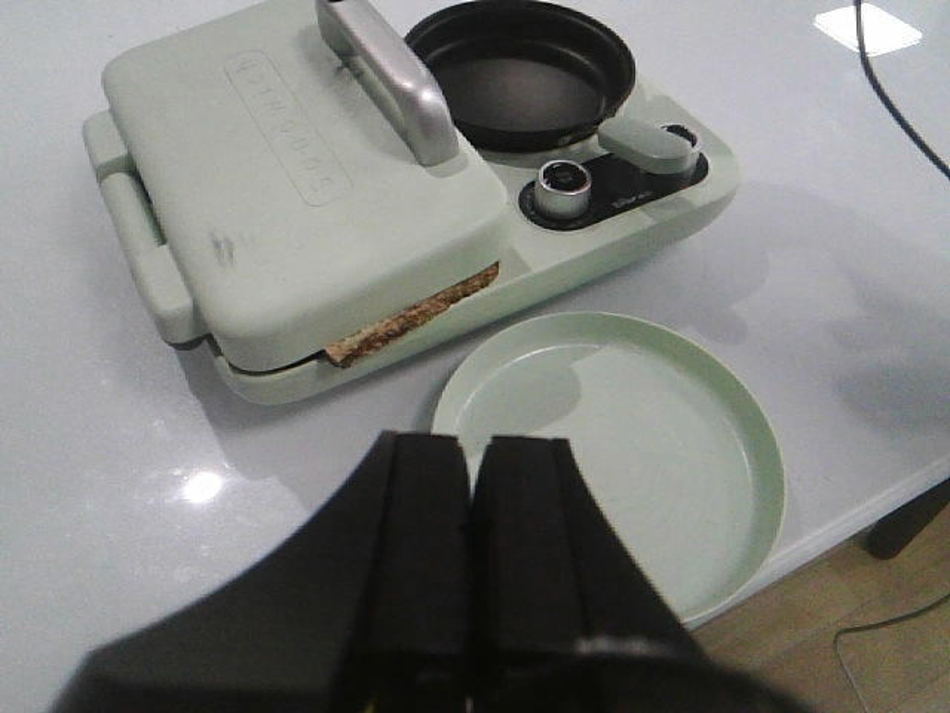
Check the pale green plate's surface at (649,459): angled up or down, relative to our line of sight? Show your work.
Normal (right, down, forward): (0.03, -0.58, -0.81)
Result: Up

